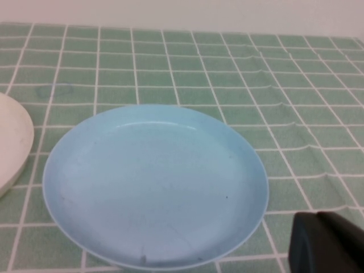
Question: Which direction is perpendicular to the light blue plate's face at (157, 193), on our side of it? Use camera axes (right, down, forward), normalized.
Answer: (0.14, -0.72, -0.68)

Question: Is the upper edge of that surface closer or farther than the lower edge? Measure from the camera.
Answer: Farther.

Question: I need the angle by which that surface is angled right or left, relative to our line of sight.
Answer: 6° right.

